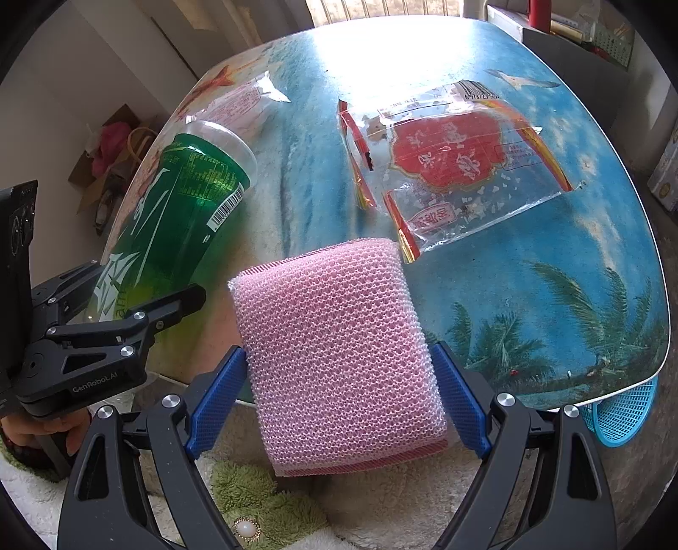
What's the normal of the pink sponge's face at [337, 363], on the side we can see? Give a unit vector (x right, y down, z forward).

(-0.17, -0.39, -0.90)

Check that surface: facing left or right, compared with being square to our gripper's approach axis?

left

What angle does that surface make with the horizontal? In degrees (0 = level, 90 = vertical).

6 degrees

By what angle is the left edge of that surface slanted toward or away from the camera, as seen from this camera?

10 degrees away from the camera

